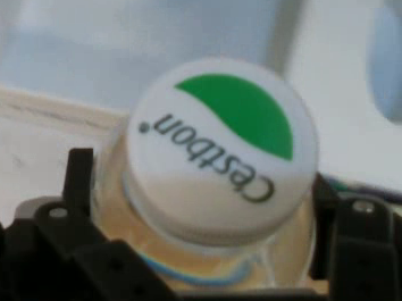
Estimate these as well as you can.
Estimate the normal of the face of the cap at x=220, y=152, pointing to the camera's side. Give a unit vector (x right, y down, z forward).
(0.03, -0.42, -0.91)

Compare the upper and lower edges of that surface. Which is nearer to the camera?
Lower.

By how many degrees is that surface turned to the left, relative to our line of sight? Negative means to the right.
-3

